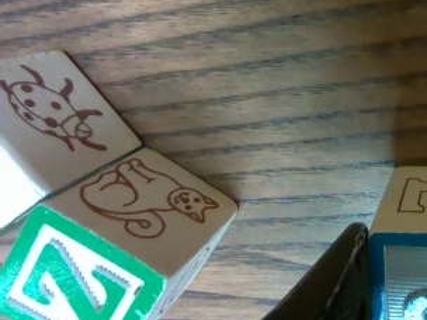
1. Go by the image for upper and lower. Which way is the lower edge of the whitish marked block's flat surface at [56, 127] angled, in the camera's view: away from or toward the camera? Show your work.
Normal (right, down, forward): x=0.65, y=-0.48, z=-0.59
Result: toward
